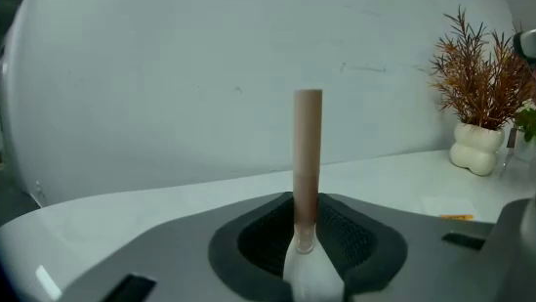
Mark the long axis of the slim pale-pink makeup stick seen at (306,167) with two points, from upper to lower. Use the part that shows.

(308,90) and (304,252)

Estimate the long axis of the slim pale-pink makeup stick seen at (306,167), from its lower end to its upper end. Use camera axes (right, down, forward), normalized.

x=-0.05, y=-0.93, z=-0.35

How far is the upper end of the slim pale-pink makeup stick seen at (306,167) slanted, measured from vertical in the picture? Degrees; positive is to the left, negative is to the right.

-1

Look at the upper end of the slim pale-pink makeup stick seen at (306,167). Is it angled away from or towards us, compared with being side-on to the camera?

towards

